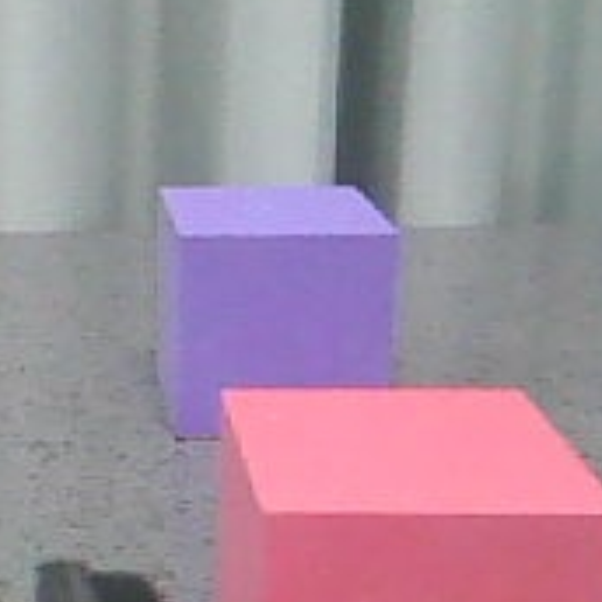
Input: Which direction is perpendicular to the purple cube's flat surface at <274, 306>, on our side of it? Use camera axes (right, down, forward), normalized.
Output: [0.18, 0.31, -0.93]
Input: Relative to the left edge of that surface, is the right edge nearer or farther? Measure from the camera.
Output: Farther.
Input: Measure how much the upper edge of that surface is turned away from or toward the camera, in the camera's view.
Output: Toward the camera by 19°.
